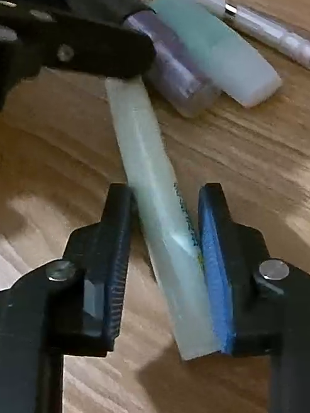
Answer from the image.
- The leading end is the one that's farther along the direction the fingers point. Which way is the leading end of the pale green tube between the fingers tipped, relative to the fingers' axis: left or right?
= left
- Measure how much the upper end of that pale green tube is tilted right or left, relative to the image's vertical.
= left by 17°
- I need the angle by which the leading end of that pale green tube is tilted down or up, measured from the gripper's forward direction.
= up by 37°
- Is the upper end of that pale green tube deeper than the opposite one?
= yes
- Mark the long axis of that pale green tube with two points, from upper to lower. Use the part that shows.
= (120, 76) and (206, 354)
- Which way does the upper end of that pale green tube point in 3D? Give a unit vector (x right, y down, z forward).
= (-0.26, -0.89, 0.37)
